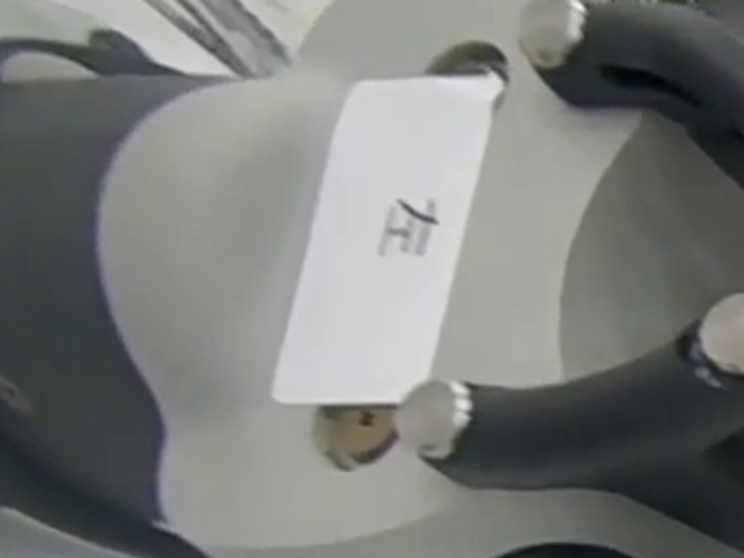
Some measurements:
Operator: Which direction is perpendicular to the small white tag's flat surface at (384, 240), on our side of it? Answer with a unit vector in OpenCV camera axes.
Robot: x=-0.75, y=-0.45, z=-0.48
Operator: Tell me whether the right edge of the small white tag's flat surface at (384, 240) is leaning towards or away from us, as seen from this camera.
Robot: towards
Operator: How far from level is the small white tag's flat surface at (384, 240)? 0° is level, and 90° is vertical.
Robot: 61°
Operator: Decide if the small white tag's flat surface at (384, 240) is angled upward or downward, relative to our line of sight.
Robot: up
